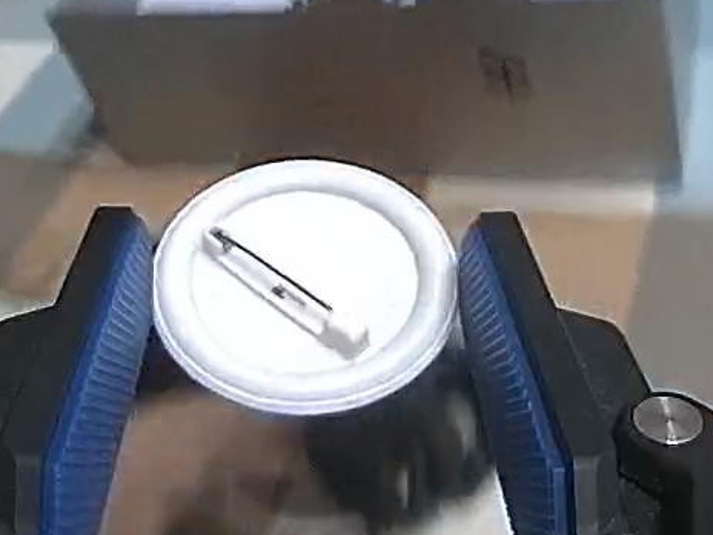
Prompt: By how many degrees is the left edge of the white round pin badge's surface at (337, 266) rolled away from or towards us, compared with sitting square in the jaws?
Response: 0°

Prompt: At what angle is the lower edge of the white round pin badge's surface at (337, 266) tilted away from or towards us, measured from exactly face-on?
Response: 24° towards

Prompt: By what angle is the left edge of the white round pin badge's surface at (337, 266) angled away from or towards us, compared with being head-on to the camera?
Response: 2° towards

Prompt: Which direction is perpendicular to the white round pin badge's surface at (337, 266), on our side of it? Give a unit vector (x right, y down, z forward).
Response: (0.05, -0.41, -0.91)

